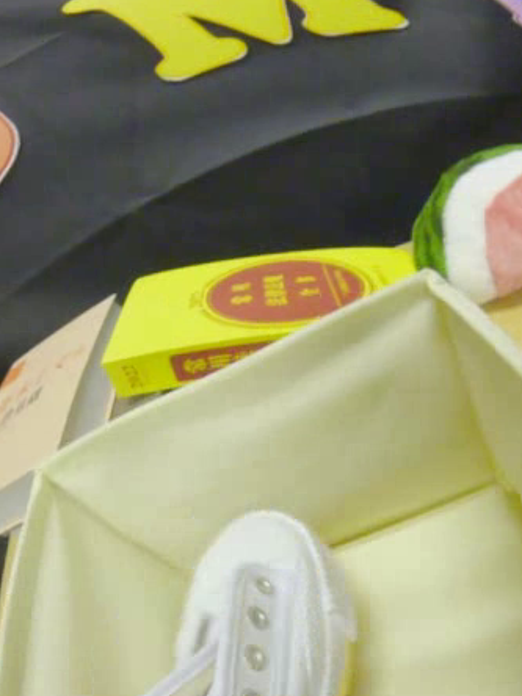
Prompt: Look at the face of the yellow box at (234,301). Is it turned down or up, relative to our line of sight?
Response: up

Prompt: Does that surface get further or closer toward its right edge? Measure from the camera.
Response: closer

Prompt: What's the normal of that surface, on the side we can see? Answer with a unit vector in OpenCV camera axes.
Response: (-0.14, -0.81, -0.57)

